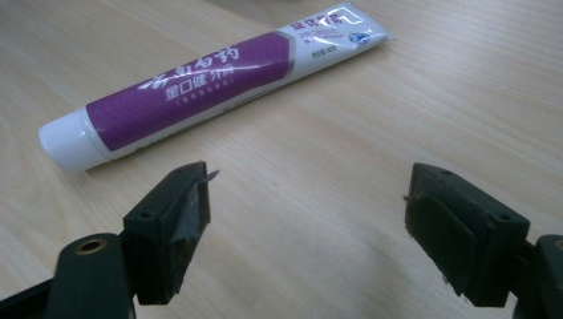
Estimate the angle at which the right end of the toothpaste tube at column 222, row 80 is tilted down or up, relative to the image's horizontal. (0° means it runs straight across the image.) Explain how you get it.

Ends: right column 382, row 11; left column 49, row 156
Result: up by 23 deg

